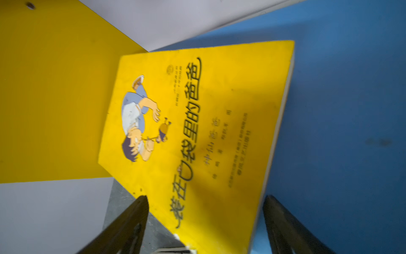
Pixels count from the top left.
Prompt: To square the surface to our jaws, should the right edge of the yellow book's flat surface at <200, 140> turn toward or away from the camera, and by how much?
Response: turn it away from the camera by 36 degrees

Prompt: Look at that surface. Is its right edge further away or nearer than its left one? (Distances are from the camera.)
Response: nearer

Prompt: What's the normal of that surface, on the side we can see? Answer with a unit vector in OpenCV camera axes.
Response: [-0.59, -0.14, -0.80]

